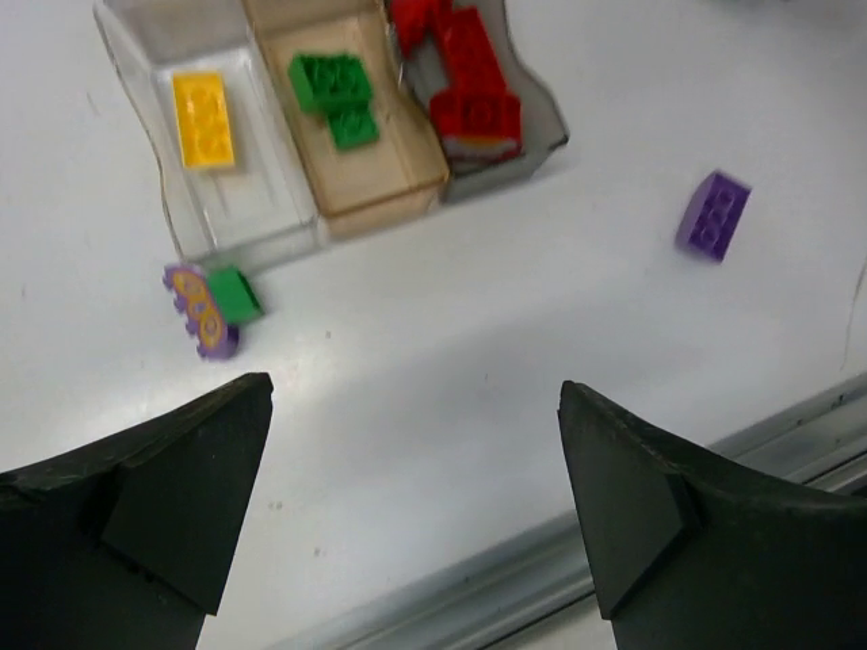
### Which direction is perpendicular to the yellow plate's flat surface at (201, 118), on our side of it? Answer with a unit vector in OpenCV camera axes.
x=0.16, y=-0.09, z=-0.98

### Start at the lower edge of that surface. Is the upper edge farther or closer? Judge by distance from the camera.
Farther.

